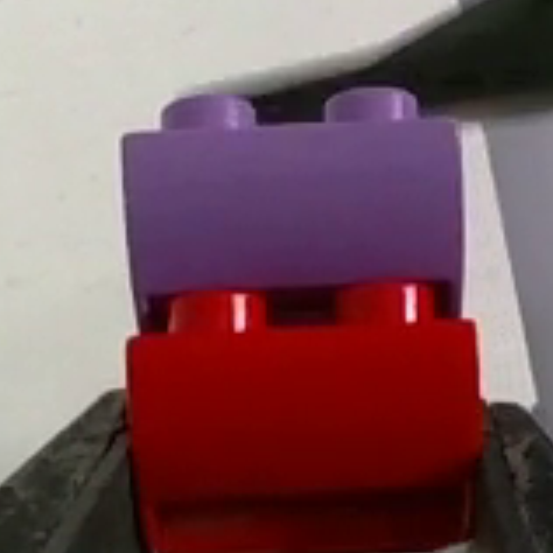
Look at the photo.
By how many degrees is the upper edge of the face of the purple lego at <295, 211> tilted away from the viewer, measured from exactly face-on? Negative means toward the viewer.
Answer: 0
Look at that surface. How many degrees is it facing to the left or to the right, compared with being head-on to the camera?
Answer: 1° left
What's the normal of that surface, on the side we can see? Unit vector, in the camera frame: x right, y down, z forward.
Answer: [-0.03, 0.04, -1.00]
